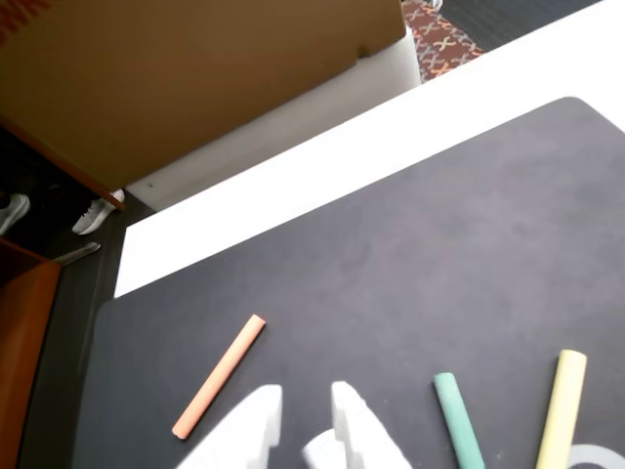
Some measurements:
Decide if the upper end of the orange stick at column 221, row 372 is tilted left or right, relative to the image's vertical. right
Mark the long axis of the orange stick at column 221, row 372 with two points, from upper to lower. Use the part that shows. column 260, row 318 and column 176, row 435
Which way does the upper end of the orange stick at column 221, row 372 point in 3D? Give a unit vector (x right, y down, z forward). x=0.57, y=-0.79, z=0.23
